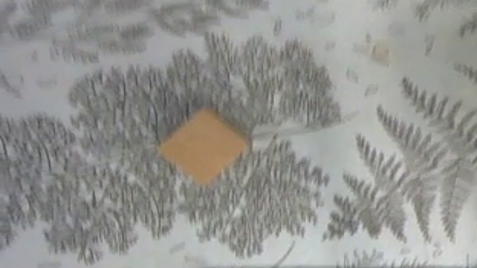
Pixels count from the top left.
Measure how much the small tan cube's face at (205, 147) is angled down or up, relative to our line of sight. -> down by 6 degrees
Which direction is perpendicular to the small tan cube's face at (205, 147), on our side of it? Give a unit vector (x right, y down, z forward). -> (-0.11, 0.10, -0.99)
